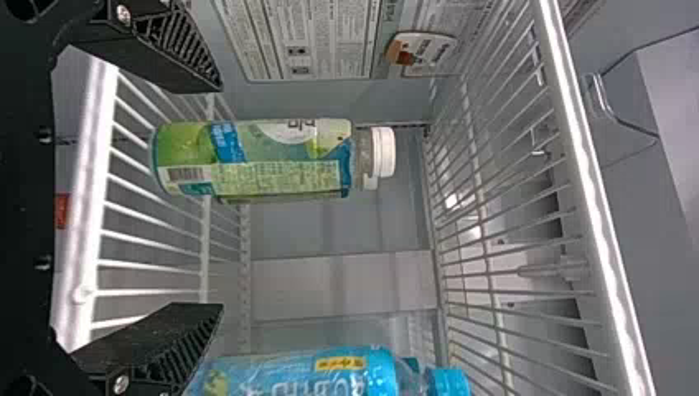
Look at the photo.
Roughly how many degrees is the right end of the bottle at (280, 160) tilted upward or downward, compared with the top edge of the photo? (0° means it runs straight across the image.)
Up by 1°.
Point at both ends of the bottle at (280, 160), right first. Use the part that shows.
(394, 158) and (152, 164)
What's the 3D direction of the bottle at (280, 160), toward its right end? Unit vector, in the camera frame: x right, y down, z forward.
(0.99, -0.04, 0.11)
